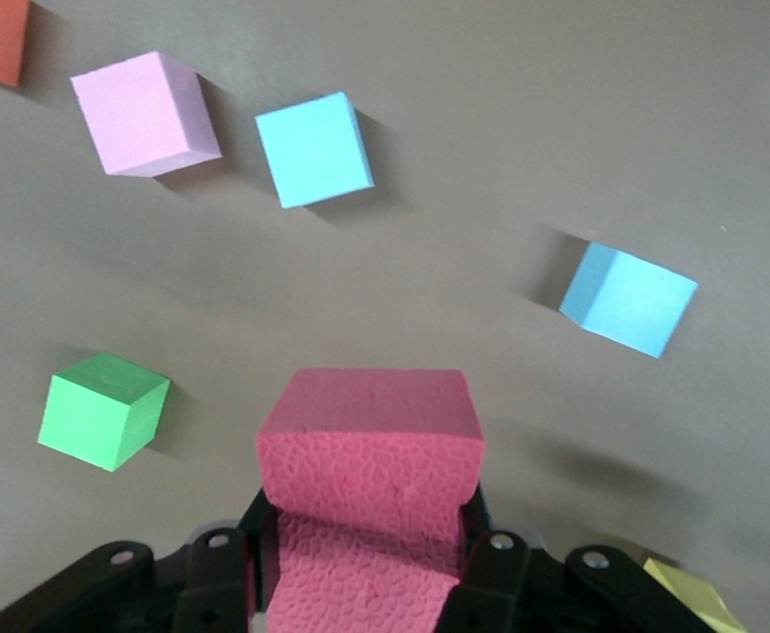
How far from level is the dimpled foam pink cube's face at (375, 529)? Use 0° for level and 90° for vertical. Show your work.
Normal (right, down, forward): [-0.02, 0.19, -0.98]
Up: [-0.05, 0.23, -0.97]
Result: 3 degrees
